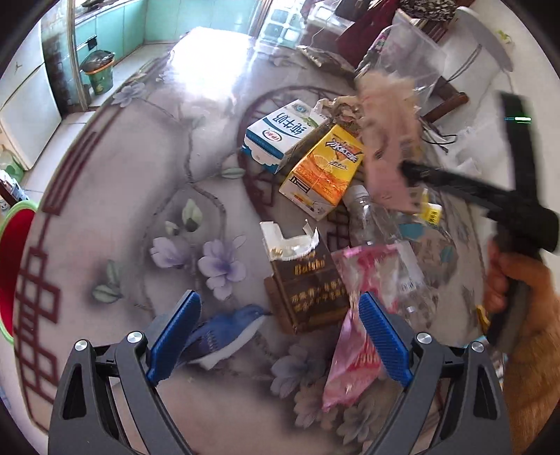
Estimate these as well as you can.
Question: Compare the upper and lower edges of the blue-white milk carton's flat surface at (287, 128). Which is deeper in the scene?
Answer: Upper

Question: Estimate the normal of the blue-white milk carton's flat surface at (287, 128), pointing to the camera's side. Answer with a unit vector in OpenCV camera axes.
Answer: x=0.28, y=-0.38, z=-0.88

